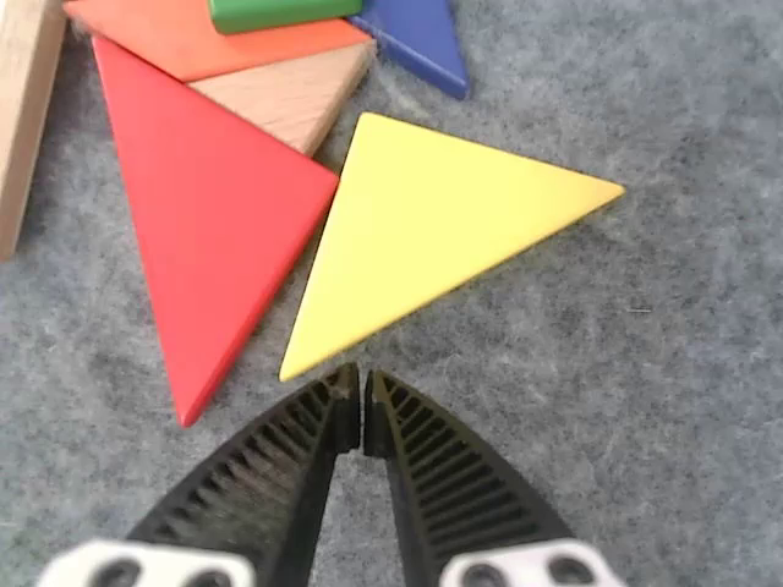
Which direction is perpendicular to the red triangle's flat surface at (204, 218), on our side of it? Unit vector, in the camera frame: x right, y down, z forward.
[0.01, -0.07, -1.00]
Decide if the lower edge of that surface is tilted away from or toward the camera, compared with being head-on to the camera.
toward
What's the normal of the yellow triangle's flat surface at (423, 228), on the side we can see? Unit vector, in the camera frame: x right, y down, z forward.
[0.05, -0.10, -0.99]
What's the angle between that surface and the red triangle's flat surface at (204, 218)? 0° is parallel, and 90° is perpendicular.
3°
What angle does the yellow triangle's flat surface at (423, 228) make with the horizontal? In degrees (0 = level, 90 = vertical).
2°
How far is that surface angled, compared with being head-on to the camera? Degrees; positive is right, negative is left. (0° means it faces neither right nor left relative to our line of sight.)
6
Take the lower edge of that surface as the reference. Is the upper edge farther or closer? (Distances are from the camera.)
farther
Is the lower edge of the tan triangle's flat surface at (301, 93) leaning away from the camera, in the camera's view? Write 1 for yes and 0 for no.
0
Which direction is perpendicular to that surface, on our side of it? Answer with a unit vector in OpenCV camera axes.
[-0.07, -0.08, -0.99]
